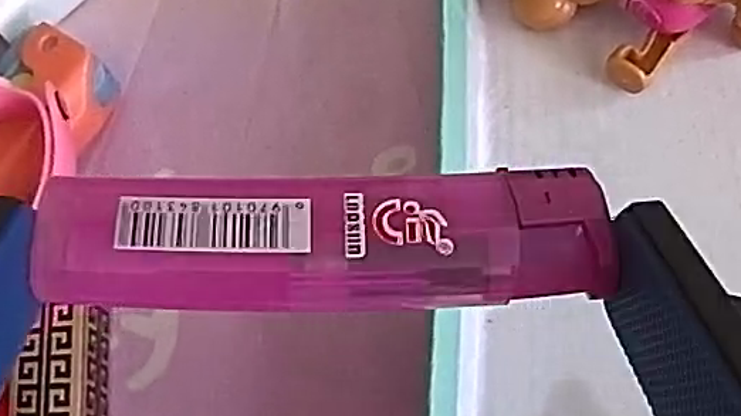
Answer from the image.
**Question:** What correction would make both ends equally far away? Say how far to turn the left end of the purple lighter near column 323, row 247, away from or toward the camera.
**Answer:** Turn it 2° away from the camera

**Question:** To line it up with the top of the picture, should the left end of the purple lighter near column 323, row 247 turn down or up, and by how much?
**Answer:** Turn it 2° up

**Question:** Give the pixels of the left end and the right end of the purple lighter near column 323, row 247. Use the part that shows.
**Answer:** column 32, row 246 and column 614, row 227

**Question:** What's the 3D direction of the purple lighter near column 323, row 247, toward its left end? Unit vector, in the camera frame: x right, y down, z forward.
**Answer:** [-1.00, 0.04, -0.08]

